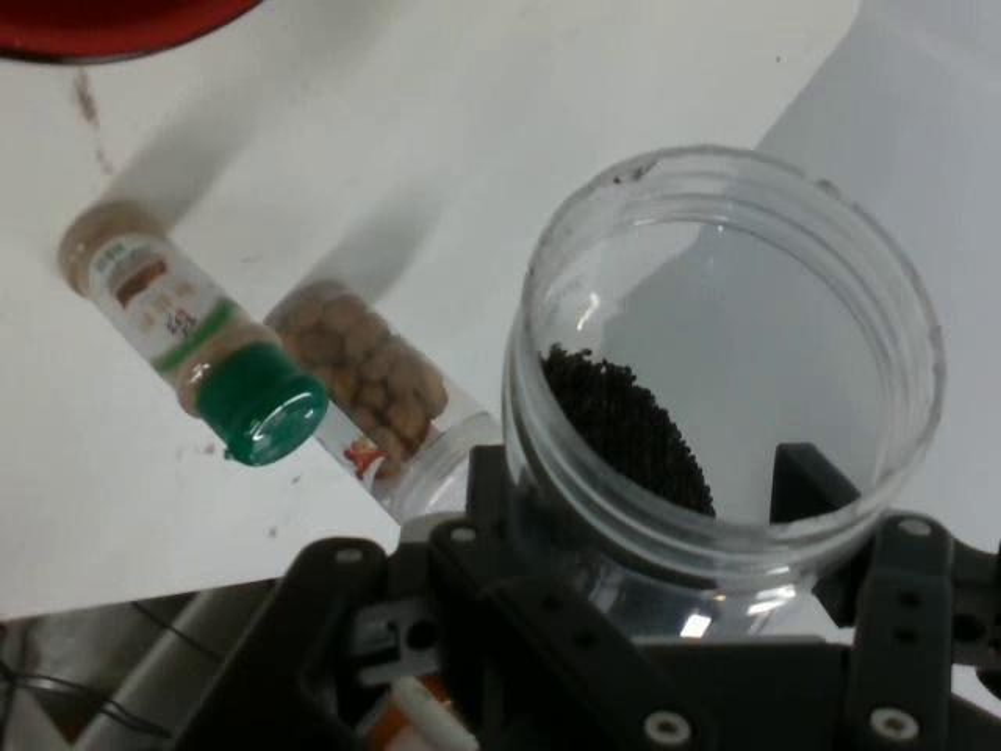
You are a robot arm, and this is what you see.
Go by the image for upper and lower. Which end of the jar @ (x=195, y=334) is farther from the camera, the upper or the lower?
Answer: The upper end
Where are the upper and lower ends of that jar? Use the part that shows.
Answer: (x=82, y=214) and (x=299, y=444)
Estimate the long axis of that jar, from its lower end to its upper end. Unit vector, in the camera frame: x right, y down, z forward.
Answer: (-0.69, -0.64, 0.34)
